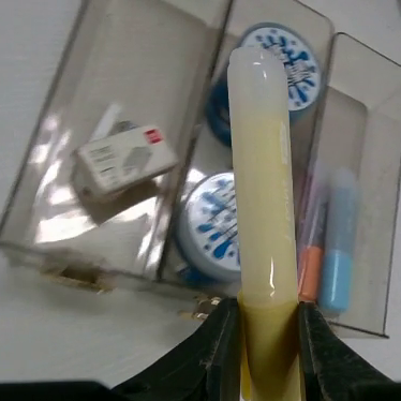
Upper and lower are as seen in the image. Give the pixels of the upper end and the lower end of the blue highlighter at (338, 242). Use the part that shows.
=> (344, 167) and (333, 314)
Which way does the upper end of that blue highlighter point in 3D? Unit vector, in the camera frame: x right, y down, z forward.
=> [0.23, -0.79, 0.57]
